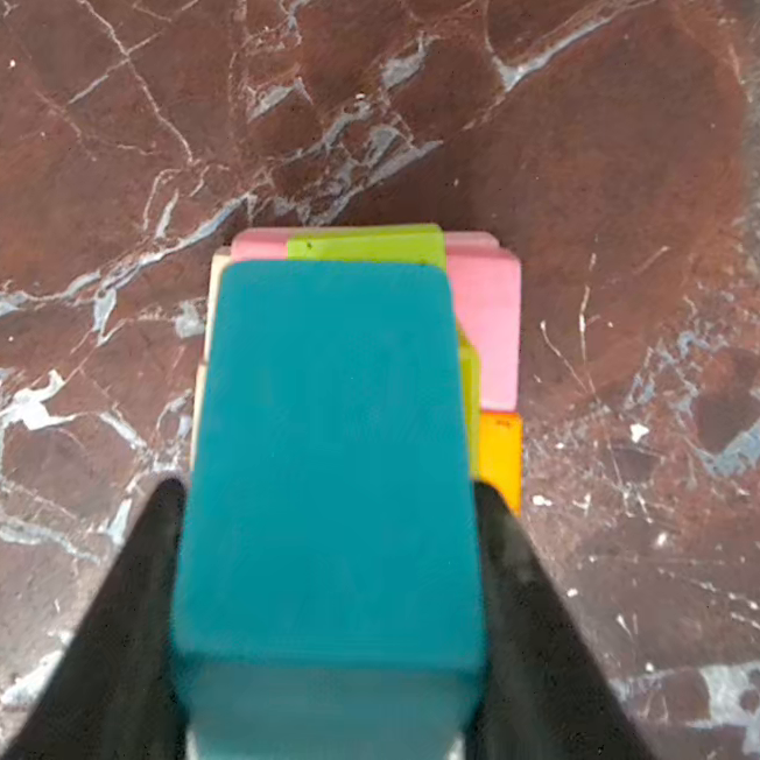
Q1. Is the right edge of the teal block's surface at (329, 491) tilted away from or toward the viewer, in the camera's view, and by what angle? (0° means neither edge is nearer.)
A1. 1 degree away

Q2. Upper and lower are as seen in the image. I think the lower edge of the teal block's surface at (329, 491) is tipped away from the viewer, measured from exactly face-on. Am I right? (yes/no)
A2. No

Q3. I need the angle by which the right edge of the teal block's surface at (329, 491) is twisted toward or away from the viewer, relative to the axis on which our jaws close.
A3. 0 degrees

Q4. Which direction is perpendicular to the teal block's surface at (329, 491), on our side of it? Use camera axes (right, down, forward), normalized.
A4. x=0.06, y=-0.49, z=-0.87

